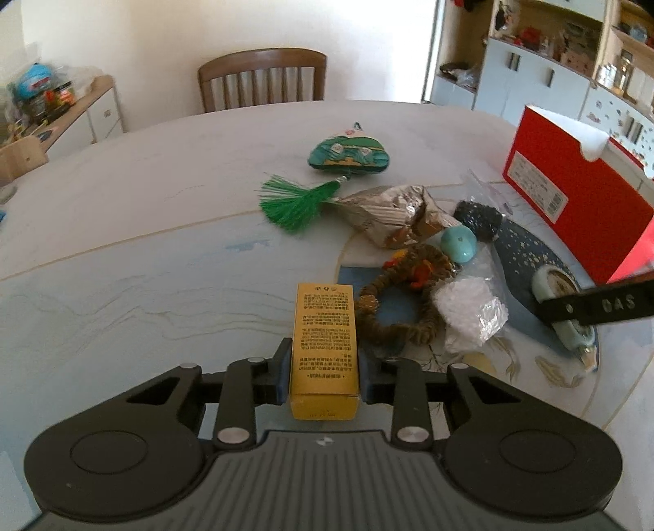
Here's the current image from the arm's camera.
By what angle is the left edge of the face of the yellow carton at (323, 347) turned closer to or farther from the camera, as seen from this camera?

3° closer

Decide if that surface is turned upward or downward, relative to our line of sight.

Up

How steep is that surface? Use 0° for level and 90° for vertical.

2°

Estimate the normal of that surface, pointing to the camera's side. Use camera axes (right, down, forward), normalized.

(0.05, -0.70, -0.72)

